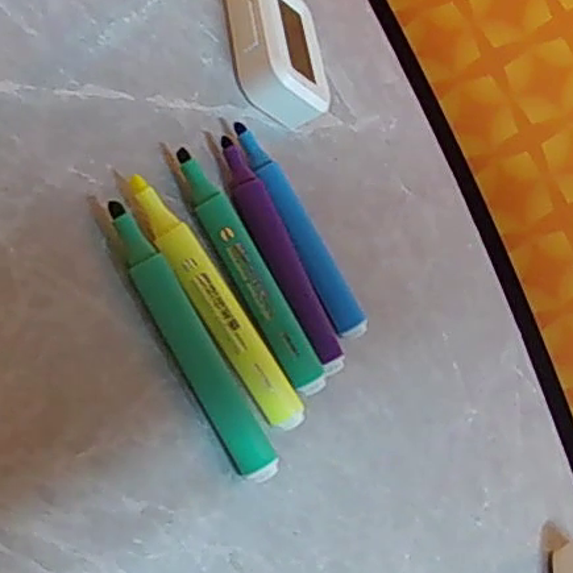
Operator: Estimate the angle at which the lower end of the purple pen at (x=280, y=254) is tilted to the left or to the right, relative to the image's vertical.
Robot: Right by 27 degrees
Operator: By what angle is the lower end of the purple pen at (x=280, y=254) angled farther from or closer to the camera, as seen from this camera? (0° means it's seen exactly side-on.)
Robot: Closer by 4 degrees
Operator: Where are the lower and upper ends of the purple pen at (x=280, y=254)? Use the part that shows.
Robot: (x=339, y=370) and (x=220, y=138)
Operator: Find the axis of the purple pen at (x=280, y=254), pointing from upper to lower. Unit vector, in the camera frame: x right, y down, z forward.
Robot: x=0.46, y=0.89, z=-0.03
